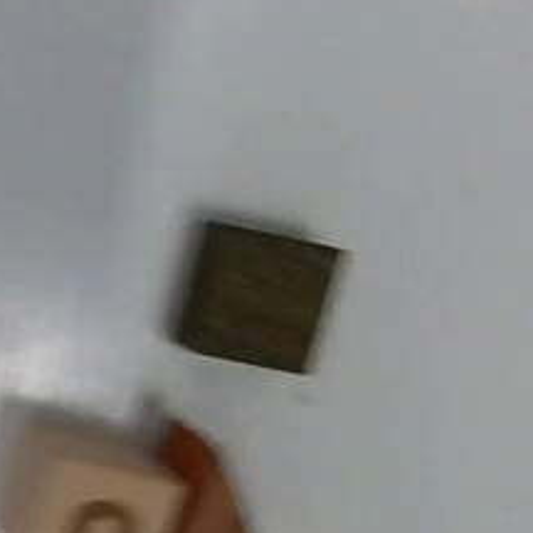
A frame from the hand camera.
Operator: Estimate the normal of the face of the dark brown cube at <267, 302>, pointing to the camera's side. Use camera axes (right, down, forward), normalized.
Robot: [0.40, 0.10, -0.91]
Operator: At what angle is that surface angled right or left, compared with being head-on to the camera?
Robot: 24° right.
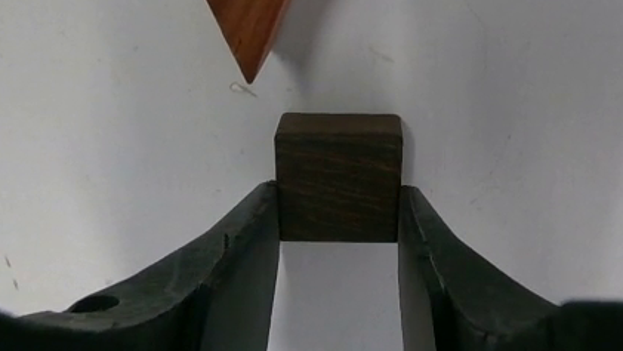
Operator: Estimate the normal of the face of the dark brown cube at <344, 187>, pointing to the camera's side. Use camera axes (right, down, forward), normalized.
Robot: [-0.08, 0.43, -0.90]
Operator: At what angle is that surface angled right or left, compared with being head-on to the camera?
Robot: 2° left.
